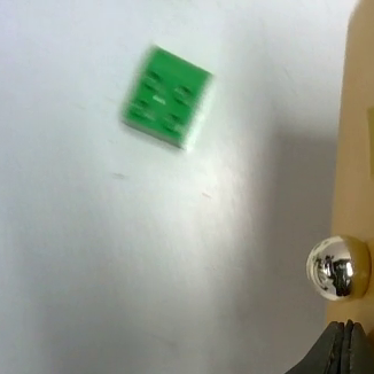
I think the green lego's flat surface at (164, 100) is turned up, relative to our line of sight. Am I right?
yes
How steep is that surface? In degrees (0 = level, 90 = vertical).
3 degrees
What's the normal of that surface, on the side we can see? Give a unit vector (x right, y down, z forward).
[-0.07, -0.13, -0.99]
